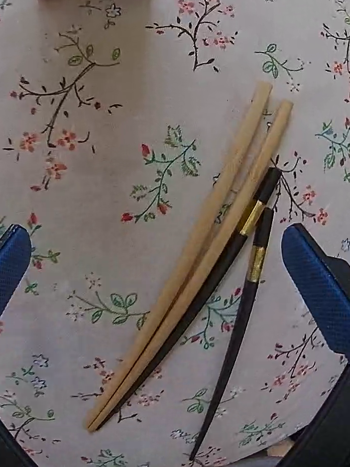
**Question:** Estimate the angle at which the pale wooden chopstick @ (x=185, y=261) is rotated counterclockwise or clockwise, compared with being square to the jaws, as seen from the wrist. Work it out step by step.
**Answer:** Ends: upper (x=266, y=82); lower (x=86, y=426)
Axis, lower to upper (right, down, forward): [0.44, -0.89, -0.06]
Fingers: [-0.06, -0.53, 0.85]
Result: 29° clockwise

